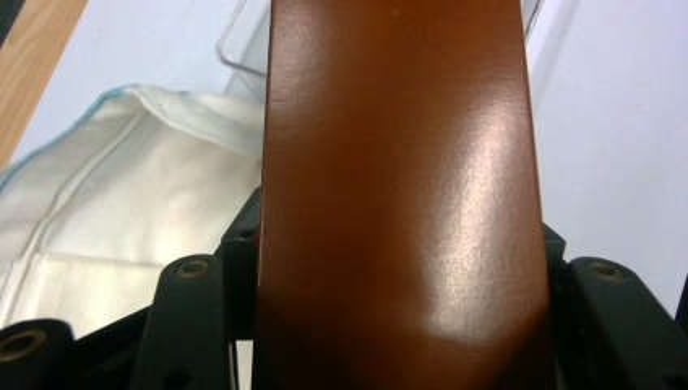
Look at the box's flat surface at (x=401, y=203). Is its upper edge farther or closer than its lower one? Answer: farther
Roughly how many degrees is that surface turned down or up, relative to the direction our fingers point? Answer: 28° up
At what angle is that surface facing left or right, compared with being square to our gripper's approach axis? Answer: 1° left
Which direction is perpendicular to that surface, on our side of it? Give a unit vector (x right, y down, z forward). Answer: x=-0.02, y=-0.17, z=-0.99
